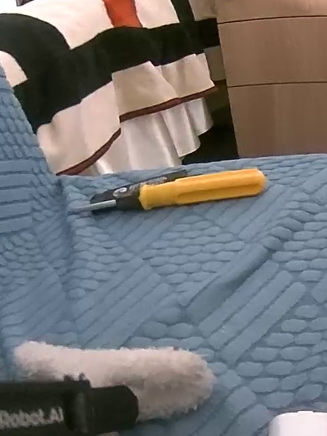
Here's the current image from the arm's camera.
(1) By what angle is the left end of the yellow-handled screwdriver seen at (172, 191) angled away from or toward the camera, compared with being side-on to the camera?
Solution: 22° away.
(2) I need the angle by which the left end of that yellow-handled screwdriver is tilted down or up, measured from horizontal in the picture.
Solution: 8° down.
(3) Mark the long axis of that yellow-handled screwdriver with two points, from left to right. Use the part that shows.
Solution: (80, 206) and (266, 181)
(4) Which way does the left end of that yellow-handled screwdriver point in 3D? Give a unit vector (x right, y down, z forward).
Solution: x=-0.92, y=0.09, z=0.39
